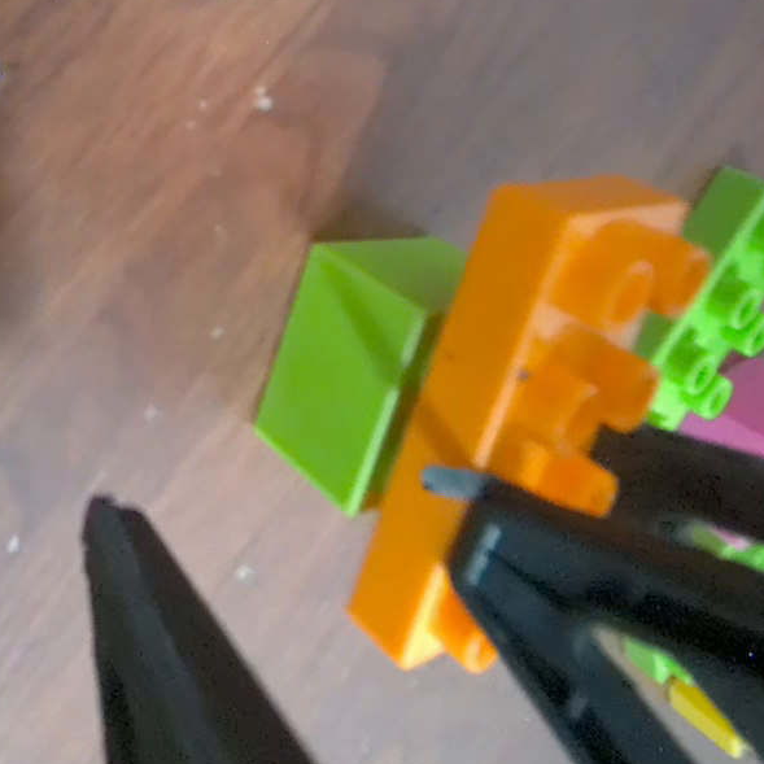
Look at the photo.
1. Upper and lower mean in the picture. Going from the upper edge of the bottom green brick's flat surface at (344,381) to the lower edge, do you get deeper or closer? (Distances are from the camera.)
Deeper
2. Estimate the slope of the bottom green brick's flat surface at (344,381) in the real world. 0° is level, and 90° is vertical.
85°
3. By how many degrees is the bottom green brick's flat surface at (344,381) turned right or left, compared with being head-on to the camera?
33° left
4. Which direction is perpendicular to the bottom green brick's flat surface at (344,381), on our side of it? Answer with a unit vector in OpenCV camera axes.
x=-0.51, y=0.20, z=-0.84
